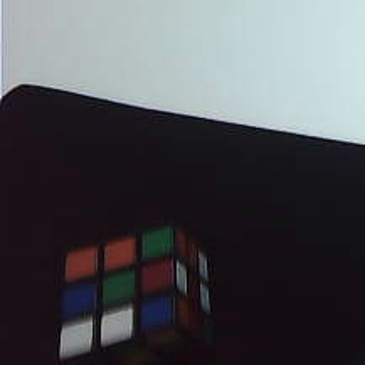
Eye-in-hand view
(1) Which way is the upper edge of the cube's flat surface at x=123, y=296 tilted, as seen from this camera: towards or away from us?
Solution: away
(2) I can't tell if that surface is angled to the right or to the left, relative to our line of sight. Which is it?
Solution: left
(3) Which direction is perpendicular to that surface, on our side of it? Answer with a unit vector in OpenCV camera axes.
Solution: [-0.34, -0.41, -0.85]
